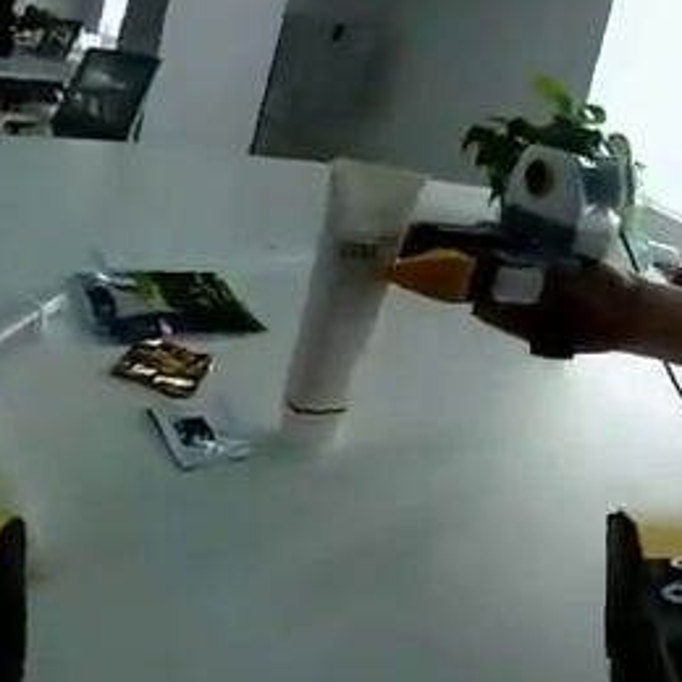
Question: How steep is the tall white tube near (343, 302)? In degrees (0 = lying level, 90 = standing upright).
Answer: 89°

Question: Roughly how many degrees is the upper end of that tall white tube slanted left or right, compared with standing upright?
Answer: left by 1°

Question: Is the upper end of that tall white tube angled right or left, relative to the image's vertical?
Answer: right

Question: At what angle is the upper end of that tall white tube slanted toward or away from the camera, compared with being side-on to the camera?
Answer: toward by 23°

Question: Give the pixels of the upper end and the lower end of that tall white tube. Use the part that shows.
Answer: (382, 163) and (303, 441)

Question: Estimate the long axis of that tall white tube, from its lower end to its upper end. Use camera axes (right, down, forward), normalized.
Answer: x=0.25, y=-0.87, z=-0.42

